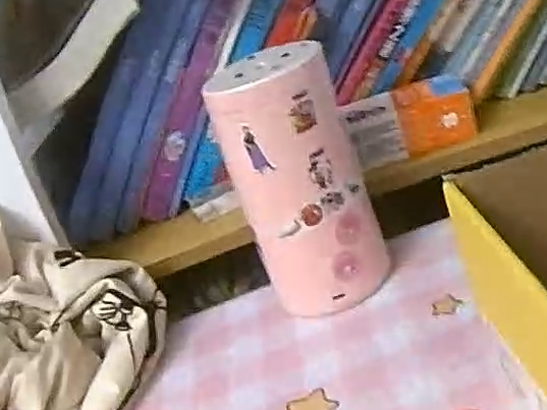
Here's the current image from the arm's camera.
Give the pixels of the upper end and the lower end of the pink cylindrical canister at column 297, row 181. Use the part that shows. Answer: column 259, row 52 and column 344, row 309
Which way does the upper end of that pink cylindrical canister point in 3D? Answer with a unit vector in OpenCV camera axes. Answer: x=-0.34, y=-0.87, z=-0.37
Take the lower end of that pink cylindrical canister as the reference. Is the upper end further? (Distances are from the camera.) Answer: No.
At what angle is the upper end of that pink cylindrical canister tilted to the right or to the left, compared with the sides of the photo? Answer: Left by 18°.
